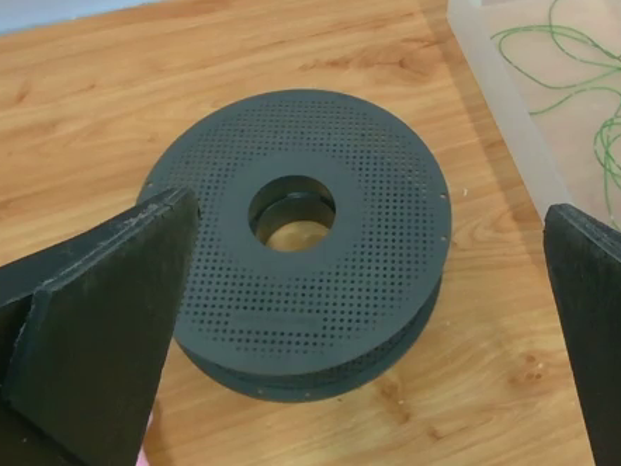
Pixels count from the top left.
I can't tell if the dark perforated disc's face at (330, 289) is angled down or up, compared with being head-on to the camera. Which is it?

Up.

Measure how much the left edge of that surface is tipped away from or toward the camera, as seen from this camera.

4° away from the camera.

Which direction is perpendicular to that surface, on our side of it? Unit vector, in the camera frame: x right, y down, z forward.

x=-0.10, y=-0.46, z=-0.88

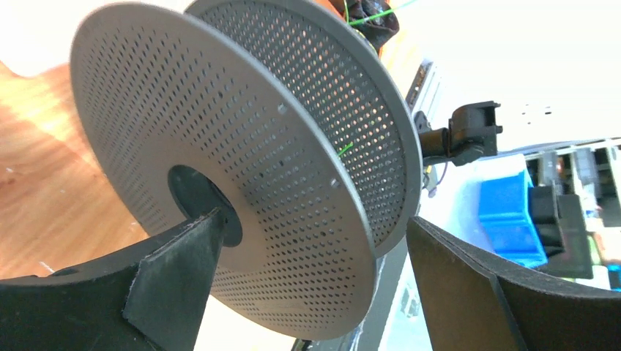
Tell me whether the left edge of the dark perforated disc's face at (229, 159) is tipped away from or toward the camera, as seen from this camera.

Away from the camera.

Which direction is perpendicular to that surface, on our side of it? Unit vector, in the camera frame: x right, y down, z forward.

x=-0.52, y=0.52, z=-0.68

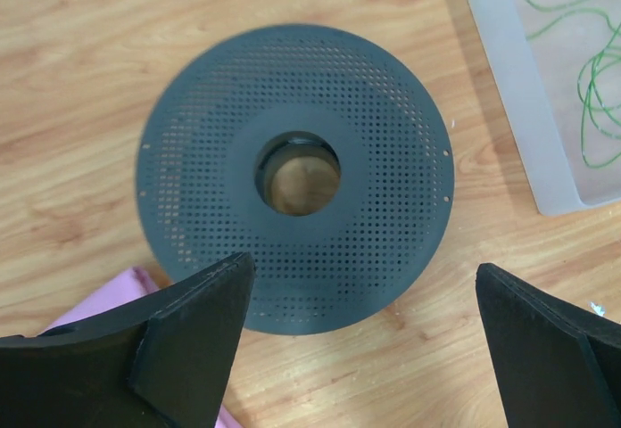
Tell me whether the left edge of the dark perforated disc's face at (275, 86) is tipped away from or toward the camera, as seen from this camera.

Away from the camera.

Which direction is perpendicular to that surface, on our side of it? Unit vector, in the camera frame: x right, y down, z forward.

x=-0.09, y=-0.12, z=-0.99

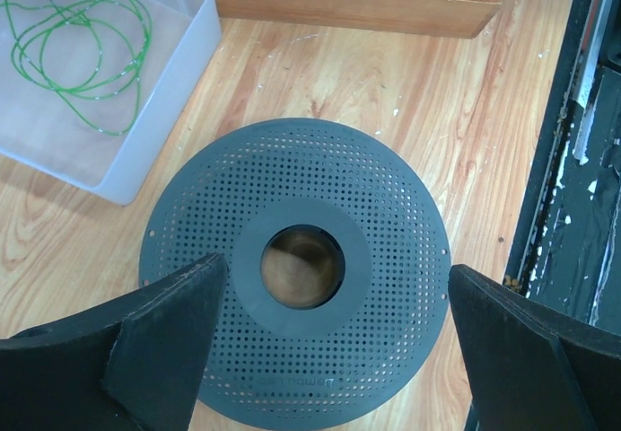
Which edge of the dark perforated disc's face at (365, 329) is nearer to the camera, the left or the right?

The left edge.

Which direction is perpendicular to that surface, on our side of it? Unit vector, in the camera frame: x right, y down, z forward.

x=0.09, y=-0.17, z=-0.98

